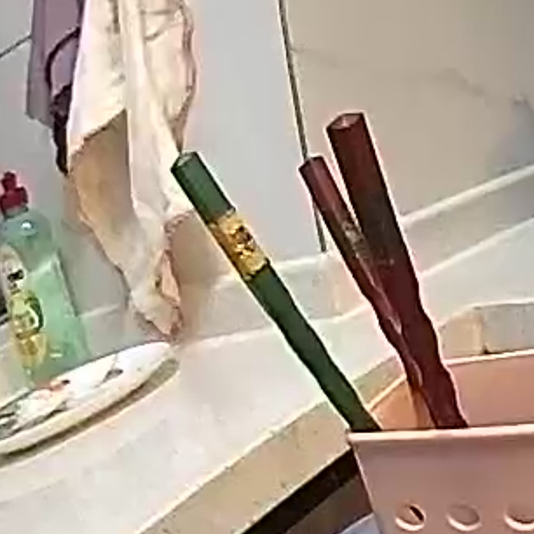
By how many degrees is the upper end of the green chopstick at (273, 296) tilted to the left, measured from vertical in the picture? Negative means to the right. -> 34
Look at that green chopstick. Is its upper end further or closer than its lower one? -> Closer
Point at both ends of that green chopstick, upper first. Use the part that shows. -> (180, 156) and (371, 436)
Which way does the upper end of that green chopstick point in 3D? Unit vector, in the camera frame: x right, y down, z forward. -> (-0.56, -0.78, -0.27)
